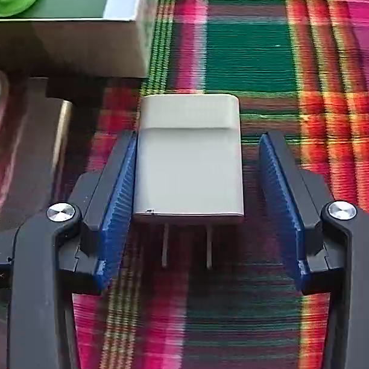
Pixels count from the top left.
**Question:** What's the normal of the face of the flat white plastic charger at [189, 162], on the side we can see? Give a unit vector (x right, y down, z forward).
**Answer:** (-0.06, -0.22, -0.97)

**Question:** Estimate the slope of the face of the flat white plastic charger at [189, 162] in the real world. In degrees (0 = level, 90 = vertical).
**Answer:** 4°

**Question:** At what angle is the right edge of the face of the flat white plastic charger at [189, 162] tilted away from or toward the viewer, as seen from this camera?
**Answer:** toward the viewer by 3°

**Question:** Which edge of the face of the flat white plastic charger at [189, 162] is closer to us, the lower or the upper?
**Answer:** the lower edge

